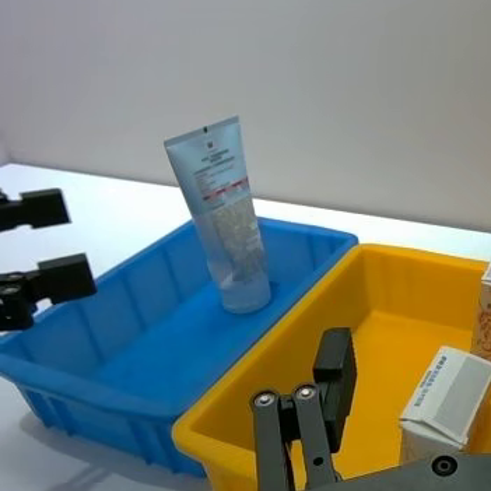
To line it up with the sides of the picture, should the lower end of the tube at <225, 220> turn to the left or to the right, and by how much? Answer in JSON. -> {"turn": "left", "degrees": 16}
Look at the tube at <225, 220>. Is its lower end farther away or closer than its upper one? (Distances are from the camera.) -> Farther away
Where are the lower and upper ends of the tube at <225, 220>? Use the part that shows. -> <250, 312> and <198, 122>
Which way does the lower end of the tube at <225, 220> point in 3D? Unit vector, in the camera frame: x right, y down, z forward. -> (0.20, 0.82, 0.53)
